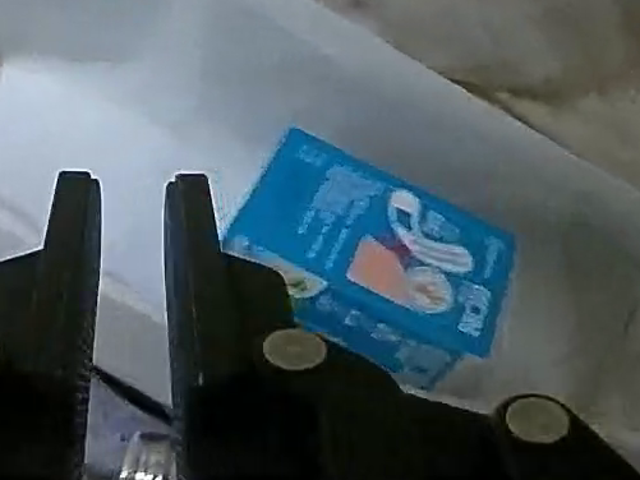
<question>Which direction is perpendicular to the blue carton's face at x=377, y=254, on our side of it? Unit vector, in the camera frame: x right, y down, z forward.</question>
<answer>[0.33, -0.57, -0.75]</answer>
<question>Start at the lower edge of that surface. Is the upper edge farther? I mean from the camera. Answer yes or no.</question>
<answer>Yes</answer>
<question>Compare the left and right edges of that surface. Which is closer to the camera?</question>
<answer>The left edge</answer>
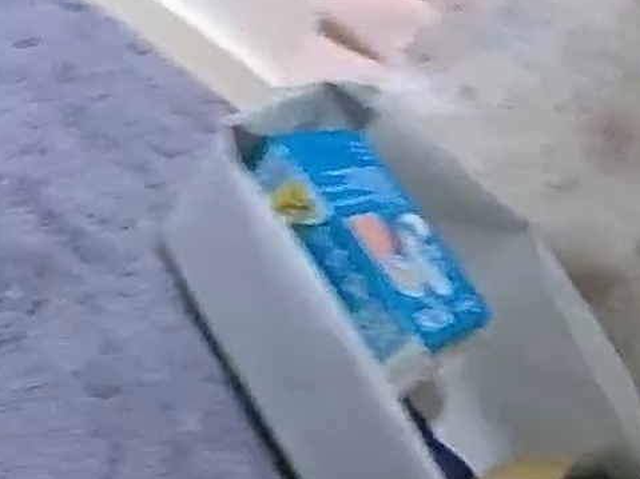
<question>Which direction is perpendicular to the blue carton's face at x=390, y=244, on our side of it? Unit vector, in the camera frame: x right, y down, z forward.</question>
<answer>[0.55, -0.61, -0.57]</answer>
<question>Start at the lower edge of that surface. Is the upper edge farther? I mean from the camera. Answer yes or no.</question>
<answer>Yes</answer>
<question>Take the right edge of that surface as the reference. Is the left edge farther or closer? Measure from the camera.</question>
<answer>Closer</answer>
